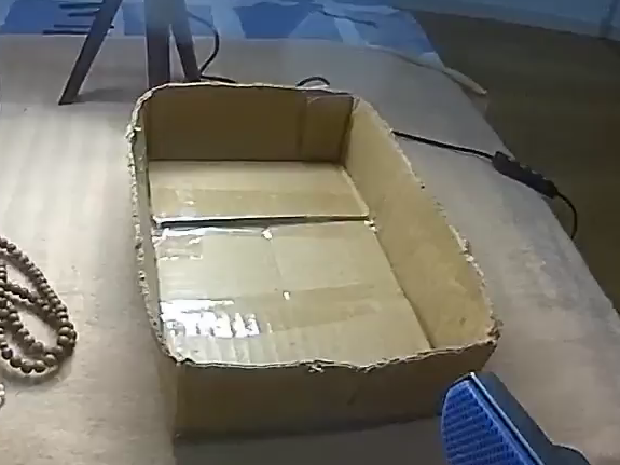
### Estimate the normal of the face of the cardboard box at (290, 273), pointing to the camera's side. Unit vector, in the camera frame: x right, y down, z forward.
x=0.16, y=-0.77, z=-0.62

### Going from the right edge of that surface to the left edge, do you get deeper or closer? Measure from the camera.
closer

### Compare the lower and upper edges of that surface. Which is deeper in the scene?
the upper edge

